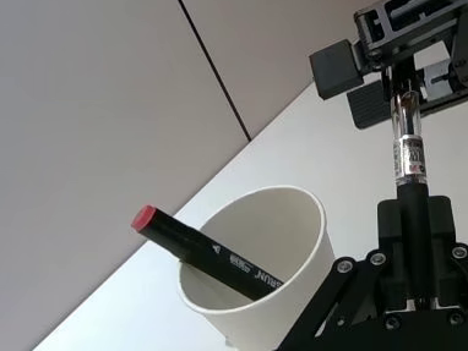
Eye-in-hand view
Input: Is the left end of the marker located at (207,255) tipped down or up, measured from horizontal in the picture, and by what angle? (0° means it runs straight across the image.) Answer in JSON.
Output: {"direction": "up", "degrees": 31}
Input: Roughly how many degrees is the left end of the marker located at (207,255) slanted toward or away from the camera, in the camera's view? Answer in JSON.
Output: {"direction": "toward", "degrees": 17}
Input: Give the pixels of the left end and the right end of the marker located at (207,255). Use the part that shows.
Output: (137,213) and (276,295)
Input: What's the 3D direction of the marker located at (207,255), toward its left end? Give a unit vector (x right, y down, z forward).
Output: x=-0.79, y=-0.56, z=-0.24
